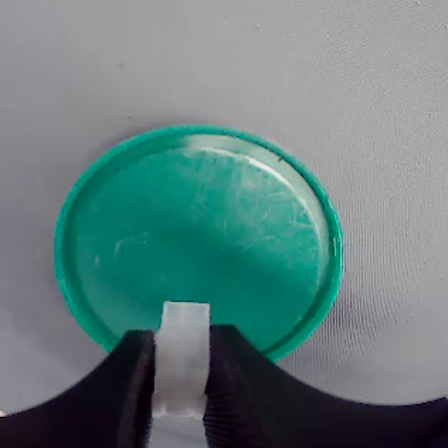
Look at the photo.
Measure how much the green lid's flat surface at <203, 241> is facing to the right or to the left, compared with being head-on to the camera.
6° left.
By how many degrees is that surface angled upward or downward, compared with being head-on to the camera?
20° down.
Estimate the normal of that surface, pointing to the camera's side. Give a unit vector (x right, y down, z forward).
[-0.04, 0.29, -0.95]
